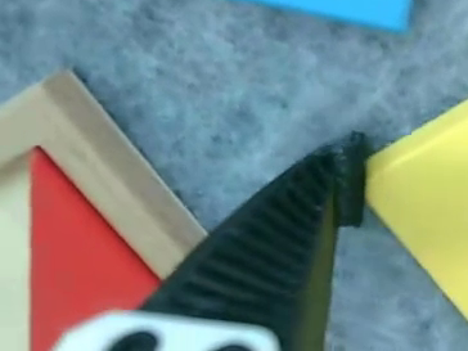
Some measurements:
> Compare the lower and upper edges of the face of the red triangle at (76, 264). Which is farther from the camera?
the lower edge
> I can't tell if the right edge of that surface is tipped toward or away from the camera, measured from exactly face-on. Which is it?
toward the camera
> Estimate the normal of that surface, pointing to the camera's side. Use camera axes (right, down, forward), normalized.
(-0.29, 0.55, -0.78)
